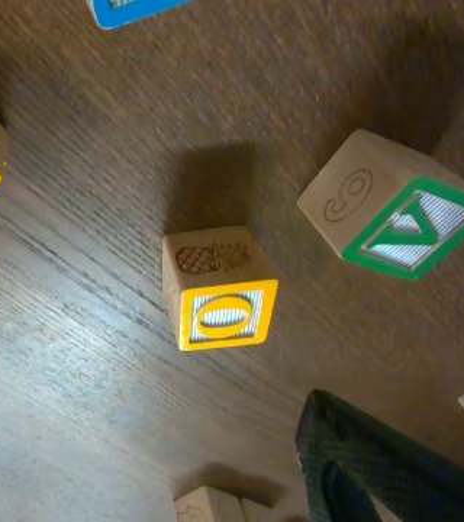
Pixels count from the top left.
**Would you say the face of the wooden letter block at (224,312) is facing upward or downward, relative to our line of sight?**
down

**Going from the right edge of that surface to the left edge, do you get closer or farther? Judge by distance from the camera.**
closer

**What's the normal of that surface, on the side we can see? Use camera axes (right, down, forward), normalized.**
[0.30, 0.62, -0.73]

